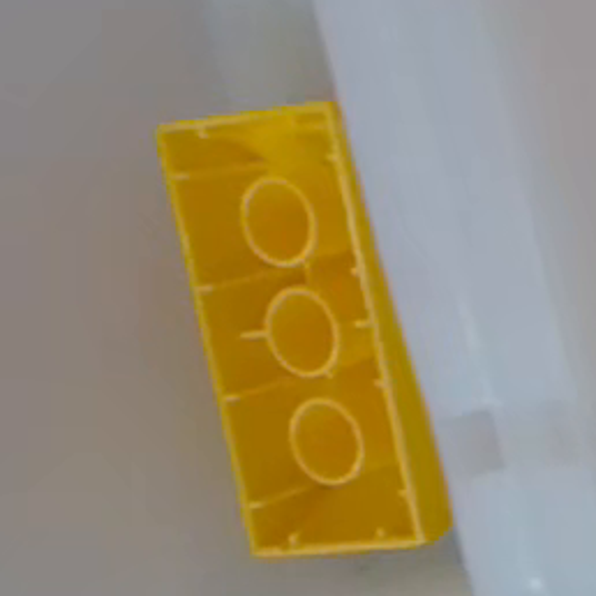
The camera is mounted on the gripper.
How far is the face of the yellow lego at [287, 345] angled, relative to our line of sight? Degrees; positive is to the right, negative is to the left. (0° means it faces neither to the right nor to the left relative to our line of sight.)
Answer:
-43
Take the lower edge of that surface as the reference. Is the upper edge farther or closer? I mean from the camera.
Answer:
Closer
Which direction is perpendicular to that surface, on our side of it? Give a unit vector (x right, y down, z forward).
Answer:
(-0.67, 0.18, -0.72)
